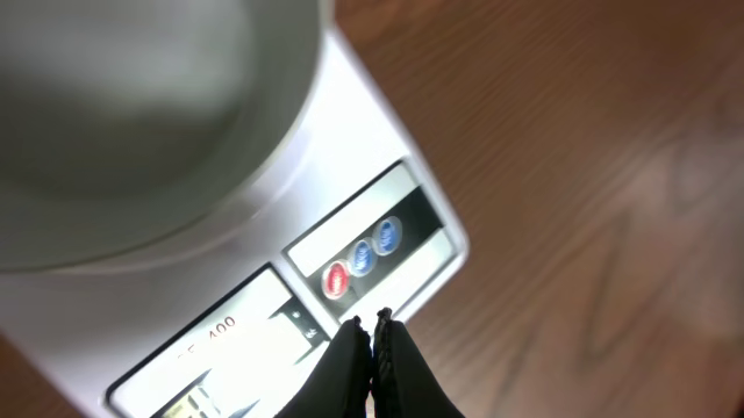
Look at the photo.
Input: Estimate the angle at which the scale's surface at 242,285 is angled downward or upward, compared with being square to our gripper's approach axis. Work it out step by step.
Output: Normal (right, down, forward): [0.44, 0.01, -0.90]
Fingers: [0.01, -0.44, 0.90]
Result: 26° upward
